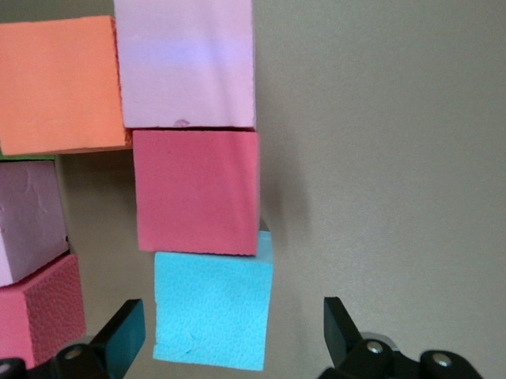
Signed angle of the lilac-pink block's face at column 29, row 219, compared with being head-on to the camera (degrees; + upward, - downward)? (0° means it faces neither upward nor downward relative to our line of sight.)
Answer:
9
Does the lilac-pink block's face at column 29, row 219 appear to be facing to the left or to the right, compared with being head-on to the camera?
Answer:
To the right.
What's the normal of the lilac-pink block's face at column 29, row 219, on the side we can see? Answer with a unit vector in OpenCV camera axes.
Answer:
x=0.99, y=-0.11, z=0.06
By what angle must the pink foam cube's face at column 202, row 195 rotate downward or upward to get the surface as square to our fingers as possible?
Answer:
0°.
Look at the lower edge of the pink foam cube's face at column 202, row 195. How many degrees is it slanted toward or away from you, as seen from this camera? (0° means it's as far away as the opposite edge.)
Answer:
Away from me by 8°.
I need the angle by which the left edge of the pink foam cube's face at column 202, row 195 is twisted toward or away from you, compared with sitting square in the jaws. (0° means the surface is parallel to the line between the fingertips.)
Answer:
Away from me by 2°.
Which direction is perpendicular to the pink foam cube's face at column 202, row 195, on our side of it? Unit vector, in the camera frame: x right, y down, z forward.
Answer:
x=-0.03, y=0.11, z=-0.99
